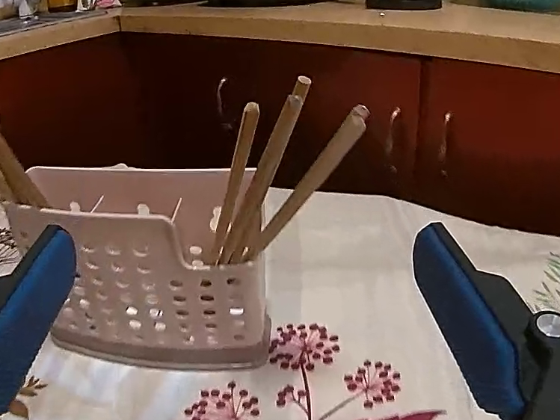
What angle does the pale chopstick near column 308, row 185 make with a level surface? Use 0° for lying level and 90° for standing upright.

55°

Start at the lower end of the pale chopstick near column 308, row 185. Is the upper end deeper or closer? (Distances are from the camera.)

closer

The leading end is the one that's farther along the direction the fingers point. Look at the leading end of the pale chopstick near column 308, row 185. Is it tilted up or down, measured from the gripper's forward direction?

down

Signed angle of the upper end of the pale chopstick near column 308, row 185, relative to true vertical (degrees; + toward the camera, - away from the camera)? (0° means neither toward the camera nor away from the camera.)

23

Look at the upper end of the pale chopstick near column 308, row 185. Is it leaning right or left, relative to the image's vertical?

right

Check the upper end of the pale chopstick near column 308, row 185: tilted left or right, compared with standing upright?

right

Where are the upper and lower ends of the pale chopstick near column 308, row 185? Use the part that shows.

column 367, row 109 and column 247, row 258

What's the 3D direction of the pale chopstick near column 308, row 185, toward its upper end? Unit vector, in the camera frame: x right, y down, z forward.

(0.41, -0.53, -0.74)

